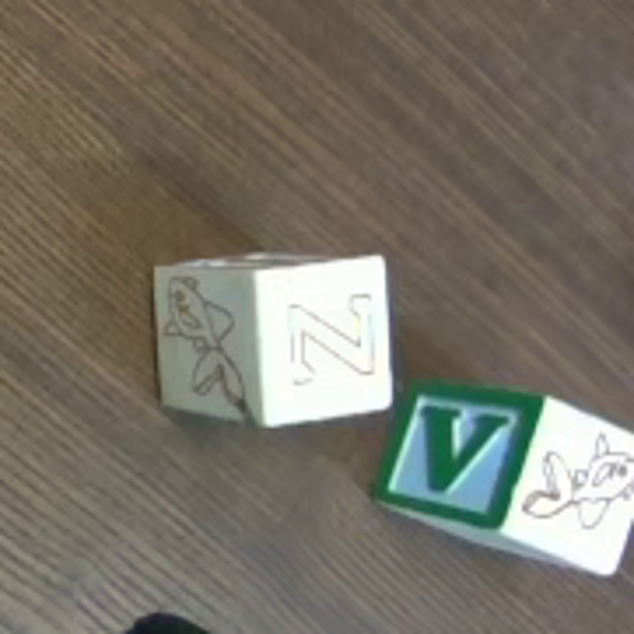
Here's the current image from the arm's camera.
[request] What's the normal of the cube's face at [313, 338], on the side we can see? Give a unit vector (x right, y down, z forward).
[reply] [0.65, 0.08, -0.76]
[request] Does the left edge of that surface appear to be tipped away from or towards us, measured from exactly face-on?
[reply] Towards
